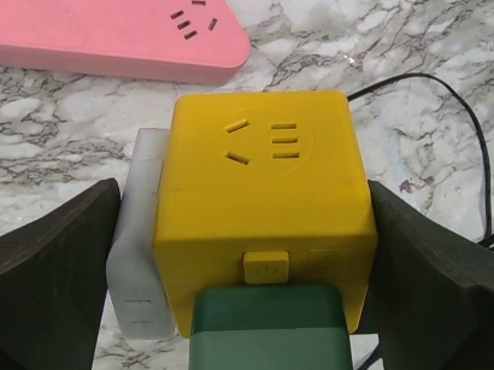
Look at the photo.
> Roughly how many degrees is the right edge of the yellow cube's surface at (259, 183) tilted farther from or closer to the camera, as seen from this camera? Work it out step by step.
Normal (right, down, forward): (-0.04, -0.66, -0.75)
Result: 2 deg closer
